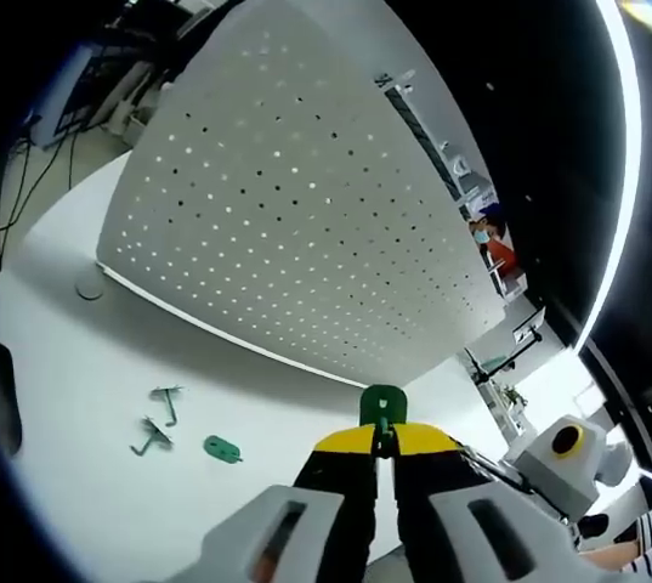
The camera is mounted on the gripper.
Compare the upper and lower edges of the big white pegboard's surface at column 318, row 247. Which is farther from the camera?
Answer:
The lower edge.
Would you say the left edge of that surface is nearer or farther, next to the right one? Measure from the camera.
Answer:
Nearer.
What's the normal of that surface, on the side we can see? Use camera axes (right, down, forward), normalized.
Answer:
(0.16, 0.65, -0.74)
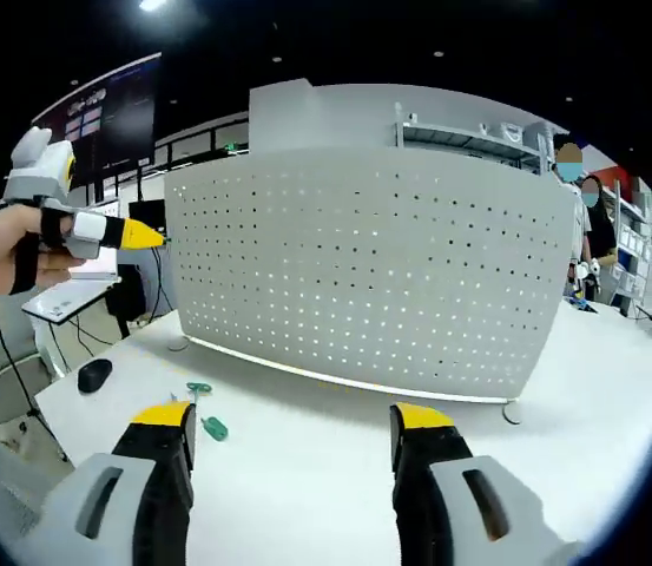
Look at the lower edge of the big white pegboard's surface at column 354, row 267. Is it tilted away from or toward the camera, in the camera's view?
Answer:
Away from the camera.
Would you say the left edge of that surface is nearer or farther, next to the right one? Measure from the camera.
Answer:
Farther.
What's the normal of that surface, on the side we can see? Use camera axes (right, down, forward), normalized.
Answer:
(-0.27, 0.30, -0.91)
